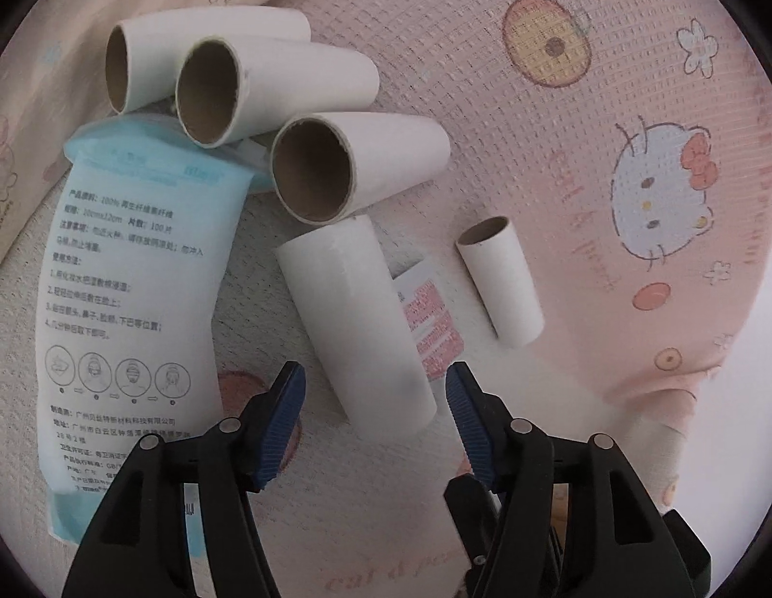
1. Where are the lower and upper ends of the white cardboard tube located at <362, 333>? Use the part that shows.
<405, 438> and <322, 227>
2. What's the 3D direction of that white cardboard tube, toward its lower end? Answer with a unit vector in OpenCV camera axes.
[0.35, 0.93, 0.12]
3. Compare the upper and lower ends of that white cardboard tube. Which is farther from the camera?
lower
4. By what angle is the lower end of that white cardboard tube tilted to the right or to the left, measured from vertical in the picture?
right by 22 degrees
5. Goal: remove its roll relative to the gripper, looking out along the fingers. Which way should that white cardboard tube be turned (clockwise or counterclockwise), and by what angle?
turn it CW by 21 degrees
